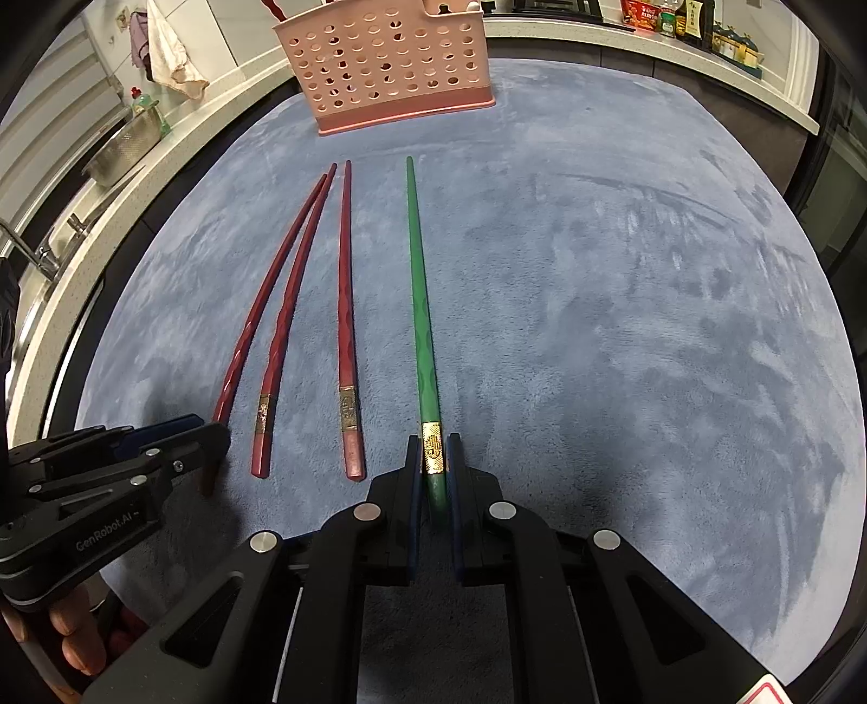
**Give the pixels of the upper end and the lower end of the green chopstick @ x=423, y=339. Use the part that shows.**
x=409, y=156 and x=440, y=522

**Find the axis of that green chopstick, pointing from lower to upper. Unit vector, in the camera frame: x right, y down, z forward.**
x=-0.09, y=-0.87, z=0.49

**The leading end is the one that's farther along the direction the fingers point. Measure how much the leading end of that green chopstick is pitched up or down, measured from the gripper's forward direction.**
Up by 48°.

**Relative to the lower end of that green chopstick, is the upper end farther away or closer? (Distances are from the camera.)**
Farther away.

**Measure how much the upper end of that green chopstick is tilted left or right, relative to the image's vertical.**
Left by 5°.

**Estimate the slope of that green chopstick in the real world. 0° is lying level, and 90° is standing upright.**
1°.

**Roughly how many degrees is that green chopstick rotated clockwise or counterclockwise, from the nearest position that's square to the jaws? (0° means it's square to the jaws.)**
Counterclockwise by 7°.

